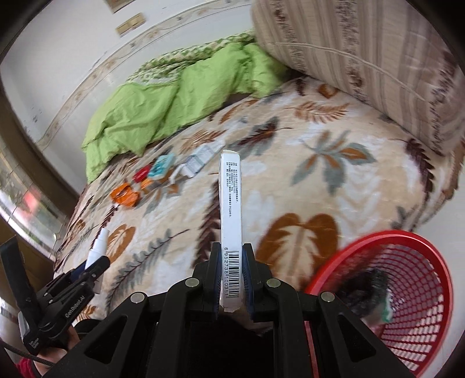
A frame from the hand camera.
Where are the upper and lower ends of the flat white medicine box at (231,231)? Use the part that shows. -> (229,149) and (233,313)
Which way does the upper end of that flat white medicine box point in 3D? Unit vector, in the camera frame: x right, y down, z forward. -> (-0.03, -0.97, 0.26)
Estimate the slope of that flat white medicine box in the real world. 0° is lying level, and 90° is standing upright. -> 29°.
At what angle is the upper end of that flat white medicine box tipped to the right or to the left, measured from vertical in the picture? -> 1° left.
